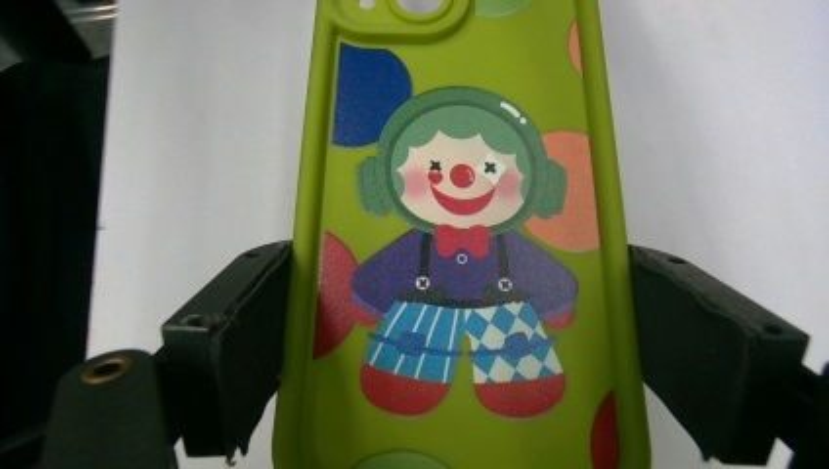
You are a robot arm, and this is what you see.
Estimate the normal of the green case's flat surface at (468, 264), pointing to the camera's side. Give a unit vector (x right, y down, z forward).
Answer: x=0.01, y=-0.28, z=-0.96
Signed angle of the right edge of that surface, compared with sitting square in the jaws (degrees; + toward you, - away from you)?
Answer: 0
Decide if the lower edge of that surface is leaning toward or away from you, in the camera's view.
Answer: Toward
